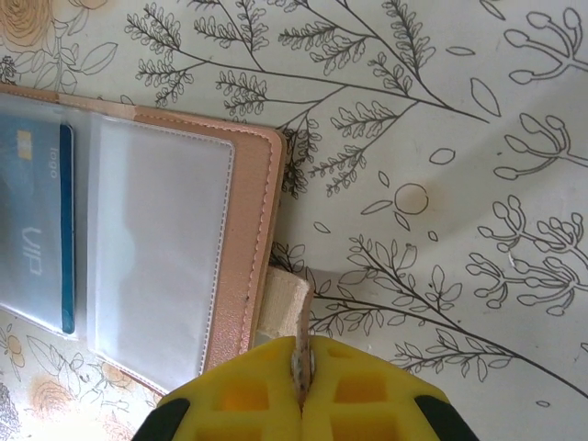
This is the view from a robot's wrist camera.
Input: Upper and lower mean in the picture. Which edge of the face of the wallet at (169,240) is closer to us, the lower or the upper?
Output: upper
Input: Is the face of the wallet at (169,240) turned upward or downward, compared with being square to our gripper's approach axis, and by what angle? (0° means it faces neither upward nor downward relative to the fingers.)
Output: 17 degrees up
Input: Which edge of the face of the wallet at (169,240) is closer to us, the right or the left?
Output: right
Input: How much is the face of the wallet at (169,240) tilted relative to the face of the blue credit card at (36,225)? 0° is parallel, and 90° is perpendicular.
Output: 2 degrees
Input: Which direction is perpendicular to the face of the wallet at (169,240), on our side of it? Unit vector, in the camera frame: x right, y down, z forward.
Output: x=-0.41, y=0.13, z=-0.90
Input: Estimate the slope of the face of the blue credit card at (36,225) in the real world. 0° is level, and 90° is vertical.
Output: 1 degree
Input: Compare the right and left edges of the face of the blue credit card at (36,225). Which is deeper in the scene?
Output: left
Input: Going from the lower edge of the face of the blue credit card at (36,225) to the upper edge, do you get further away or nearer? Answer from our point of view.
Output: nearer
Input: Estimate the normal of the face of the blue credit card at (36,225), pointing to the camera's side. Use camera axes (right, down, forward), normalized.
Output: x=-0.39, y=0.17, z=-0.91
